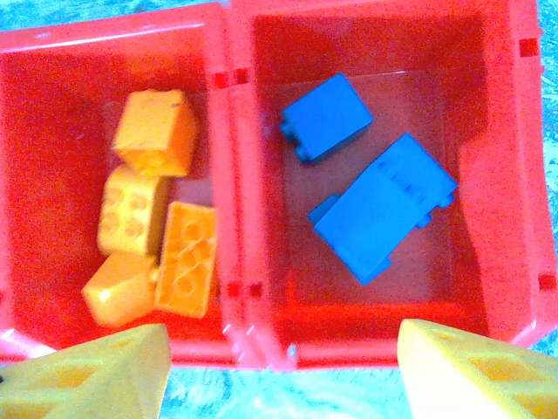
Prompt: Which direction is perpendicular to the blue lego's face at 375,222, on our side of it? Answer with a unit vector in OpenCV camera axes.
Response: [-0.12, 0.02, -0.99]

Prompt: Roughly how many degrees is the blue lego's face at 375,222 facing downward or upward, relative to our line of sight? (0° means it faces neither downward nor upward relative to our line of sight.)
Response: 3° down

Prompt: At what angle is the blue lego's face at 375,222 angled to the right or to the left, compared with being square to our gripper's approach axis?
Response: 7° left

